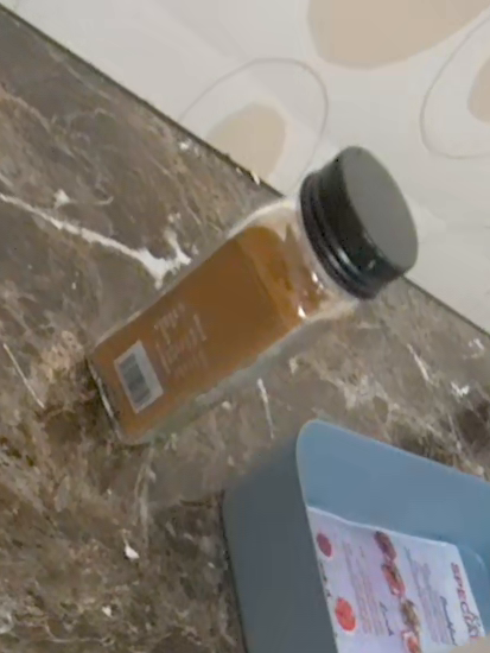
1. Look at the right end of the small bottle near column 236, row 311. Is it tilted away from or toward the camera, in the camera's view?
Toward.
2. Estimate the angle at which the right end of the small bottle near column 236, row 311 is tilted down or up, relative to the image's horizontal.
Up by 38°.
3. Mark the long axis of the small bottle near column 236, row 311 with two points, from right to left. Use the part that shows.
column 398, row 187 and column 105, row 412
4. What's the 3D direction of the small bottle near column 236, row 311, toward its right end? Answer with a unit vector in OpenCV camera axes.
[0.77, -0.51, -0.37]
